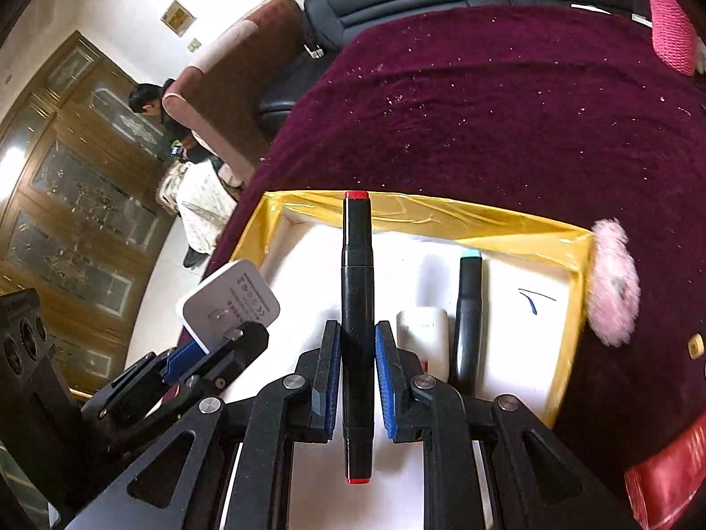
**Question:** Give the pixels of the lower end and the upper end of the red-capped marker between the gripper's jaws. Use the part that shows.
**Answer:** (x=358, y=483) and (x=355, y=192)

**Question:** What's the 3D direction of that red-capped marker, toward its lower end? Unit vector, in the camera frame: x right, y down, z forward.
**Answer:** (0.01, 0.98, -0.20)

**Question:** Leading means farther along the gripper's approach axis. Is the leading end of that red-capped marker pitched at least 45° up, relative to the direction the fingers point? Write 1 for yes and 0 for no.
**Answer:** 1

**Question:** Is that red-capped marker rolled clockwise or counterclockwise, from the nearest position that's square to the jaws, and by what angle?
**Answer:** 1° counterclockwise.

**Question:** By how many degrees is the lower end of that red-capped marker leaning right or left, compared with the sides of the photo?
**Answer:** 0°.

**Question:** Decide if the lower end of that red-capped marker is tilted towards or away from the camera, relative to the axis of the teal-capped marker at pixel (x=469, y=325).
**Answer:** Away.

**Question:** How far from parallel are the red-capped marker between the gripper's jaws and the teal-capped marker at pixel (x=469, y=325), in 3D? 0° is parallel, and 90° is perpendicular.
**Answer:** 12°.

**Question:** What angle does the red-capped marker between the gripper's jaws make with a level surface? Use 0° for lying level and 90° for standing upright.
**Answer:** 13°.

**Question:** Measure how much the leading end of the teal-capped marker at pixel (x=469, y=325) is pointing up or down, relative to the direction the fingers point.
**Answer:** 54° up.

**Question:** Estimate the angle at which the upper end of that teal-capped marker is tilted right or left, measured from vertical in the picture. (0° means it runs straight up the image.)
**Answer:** 3° right.

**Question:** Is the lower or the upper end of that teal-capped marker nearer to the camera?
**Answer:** Lower.

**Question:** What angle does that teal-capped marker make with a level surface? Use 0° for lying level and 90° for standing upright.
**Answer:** 1°.

